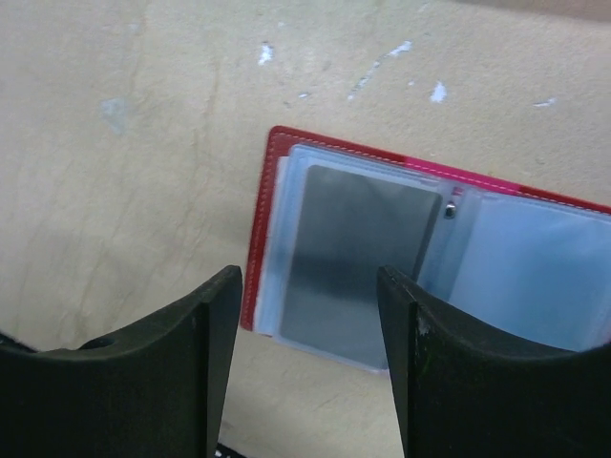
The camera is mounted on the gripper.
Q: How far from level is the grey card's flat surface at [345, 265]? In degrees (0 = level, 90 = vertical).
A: 1 degree
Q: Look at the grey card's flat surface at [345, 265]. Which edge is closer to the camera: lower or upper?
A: upper
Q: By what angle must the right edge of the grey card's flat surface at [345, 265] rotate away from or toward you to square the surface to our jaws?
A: turn it away from me by 15 degrees
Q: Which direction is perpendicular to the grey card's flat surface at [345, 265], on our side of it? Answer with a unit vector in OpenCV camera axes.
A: x=-0.27, y=0.31, z=-0.91
